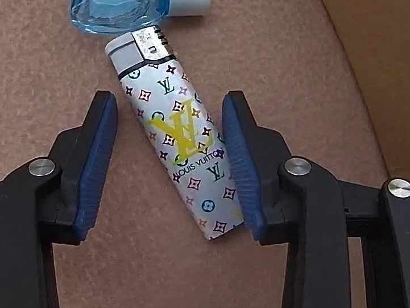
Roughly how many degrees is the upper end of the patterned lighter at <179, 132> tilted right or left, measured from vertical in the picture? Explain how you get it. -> Ends: upper <134, 29>; lower <228, 232>
Result: 25° left
